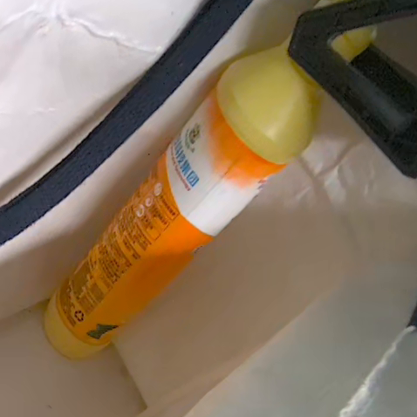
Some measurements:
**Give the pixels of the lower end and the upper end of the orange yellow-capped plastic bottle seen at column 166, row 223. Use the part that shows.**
column 57, row 349 and column 306, row 61

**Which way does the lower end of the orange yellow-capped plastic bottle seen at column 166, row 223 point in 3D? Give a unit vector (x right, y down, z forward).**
x=-0.64, y=0.65, z=0.40

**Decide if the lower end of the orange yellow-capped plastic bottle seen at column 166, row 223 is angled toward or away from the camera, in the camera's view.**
Away

